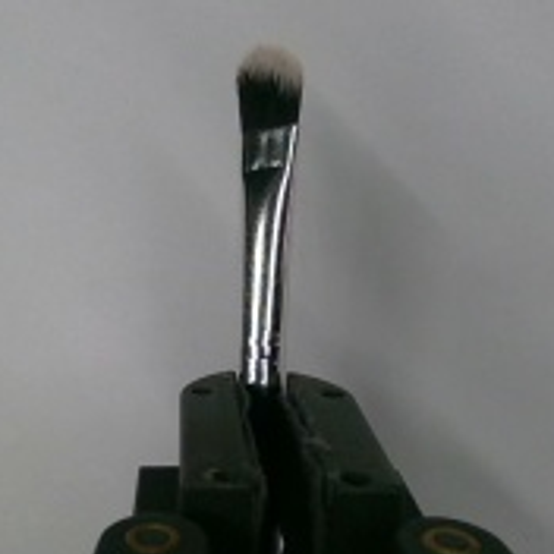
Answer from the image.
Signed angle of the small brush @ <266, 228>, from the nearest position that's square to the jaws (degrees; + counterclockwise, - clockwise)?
0
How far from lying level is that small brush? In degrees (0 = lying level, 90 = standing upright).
26 degrees
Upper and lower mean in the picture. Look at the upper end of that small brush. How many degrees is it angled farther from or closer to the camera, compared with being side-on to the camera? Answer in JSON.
{"direction": "closer", "degrees": 3}
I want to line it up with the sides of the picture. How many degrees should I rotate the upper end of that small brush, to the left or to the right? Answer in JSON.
{"turn": "left", "degrees": 2}
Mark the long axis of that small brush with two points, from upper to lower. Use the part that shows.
<272, 48> and <260, 391>
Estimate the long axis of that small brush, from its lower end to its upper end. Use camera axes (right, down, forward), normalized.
(0.03, -0.99, -0.12)
